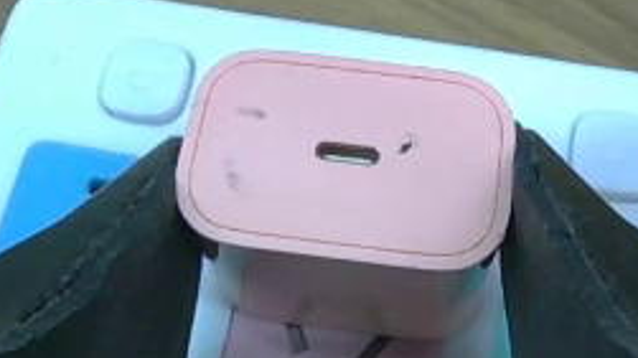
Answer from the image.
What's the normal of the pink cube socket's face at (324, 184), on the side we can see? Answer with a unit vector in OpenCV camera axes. x=0.00, y=-0.28, z=-0.96
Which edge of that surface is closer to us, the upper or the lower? Lower.
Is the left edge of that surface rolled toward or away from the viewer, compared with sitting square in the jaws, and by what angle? 4 degrees toward.
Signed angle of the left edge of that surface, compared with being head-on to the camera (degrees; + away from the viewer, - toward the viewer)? 0
